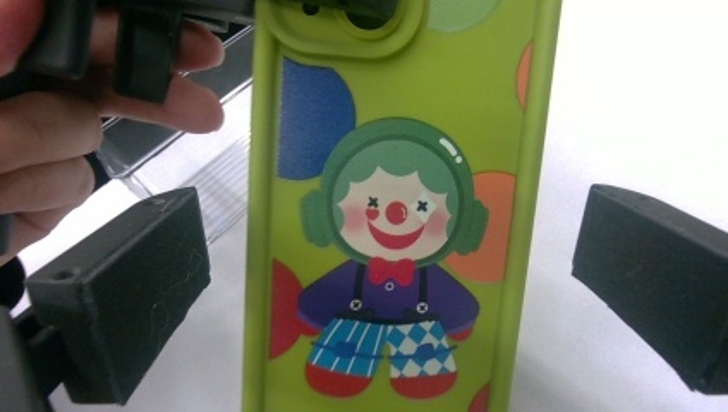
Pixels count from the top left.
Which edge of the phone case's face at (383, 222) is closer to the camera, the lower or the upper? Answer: upper
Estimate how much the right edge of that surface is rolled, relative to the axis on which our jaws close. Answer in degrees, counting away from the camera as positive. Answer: 1
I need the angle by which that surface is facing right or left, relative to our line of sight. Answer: right by 5 degrees
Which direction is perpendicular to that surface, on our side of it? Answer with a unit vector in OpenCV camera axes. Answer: x=0.03, y=0.10, z=-0.99
